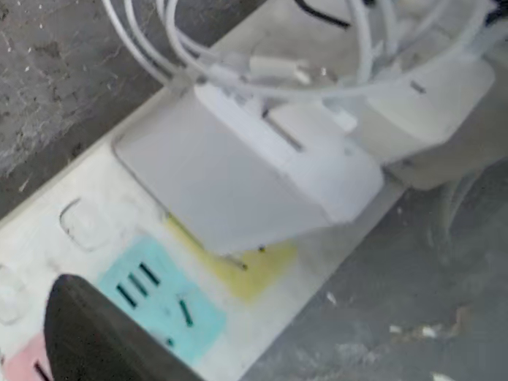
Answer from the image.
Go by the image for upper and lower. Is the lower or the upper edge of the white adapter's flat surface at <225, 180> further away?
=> the lower edge
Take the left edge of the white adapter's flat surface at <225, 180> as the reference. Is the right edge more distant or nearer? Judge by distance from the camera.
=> nearer
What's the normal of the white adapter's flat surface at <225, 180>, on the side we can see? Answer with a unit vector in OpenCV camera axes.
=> x=-0.41, y=0.58, z=-0.70
